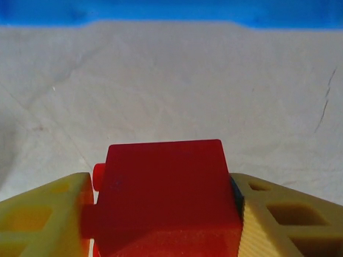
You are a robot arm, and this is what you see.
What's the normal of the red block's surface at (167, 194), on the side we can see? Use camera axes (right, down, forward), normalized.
x=0.01, y=-0.75, z=-0.67
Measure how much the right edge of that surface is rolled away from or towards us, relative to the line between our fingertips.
0 degrees.
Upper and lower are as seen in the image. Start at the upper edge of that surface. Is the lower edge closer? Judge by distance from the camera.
Yep.
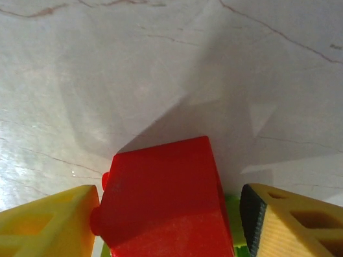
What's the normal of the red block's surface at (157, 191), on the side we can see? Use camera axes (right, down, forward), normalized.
x=-0.24, y=-0.78, z=-0.58
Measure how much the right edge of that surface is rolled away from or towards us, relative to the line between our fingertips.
Towards us by 14 degrees.
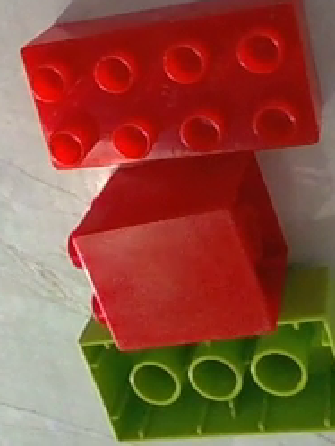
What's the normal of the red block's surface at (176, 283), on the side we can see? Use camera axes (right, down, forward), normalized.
x=-0.19, y=0.56, z=-0.81
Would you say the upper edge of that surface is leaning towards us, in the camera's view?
Yep.
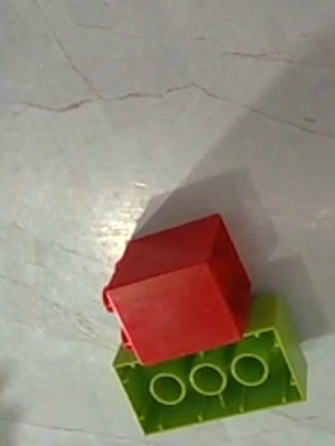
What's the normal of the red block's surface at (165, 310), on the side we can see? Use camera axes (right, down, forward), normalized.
x=-0.15, y=0.52, z=-0.84
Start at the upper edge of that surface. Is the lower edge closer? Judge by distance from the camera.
Nope.
